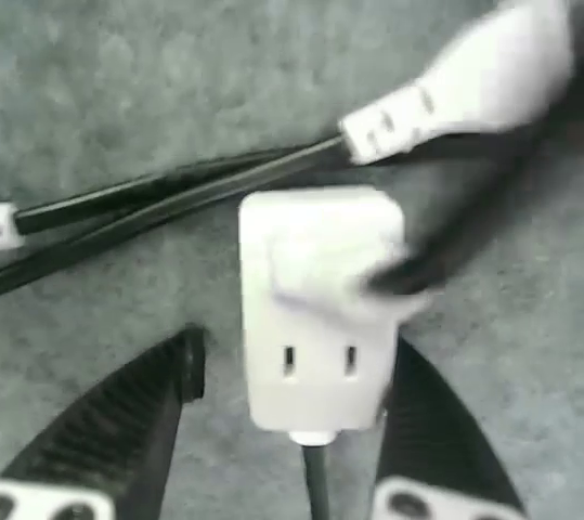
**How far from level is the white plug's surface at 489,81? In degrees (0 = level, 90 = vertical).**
6 degrees

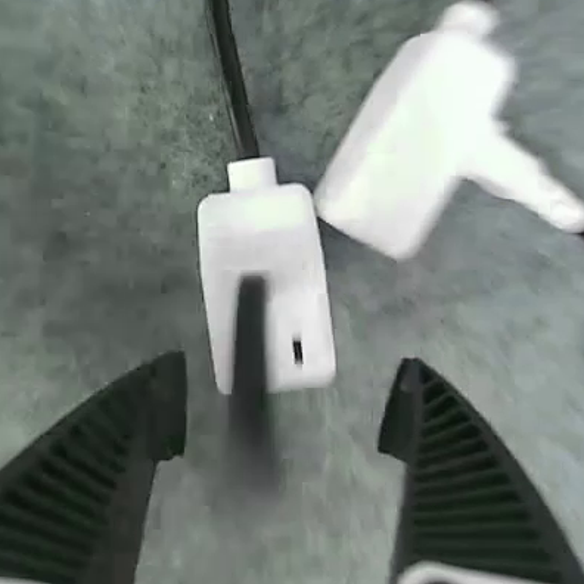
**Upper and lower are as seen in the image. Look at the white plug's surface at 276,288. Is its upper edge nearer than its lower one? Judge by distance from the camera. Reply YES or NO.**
YES

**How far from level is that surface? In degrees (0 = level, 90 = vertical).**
4 degrees

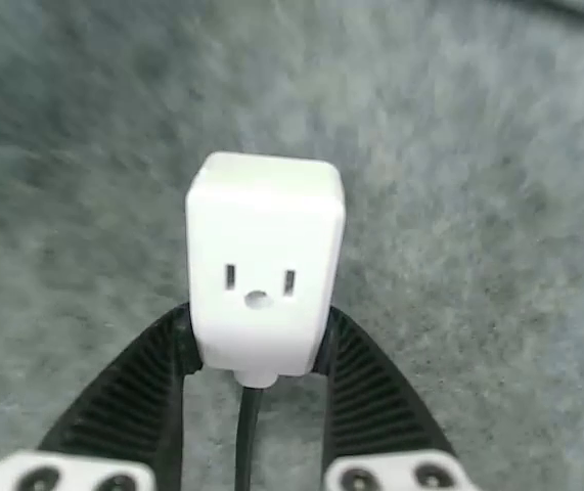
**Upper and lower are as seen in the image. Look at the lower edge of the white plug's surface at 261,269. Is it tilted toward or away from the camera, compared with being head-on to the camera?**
away

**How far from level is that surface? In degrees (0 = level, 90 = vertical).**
25 degrees

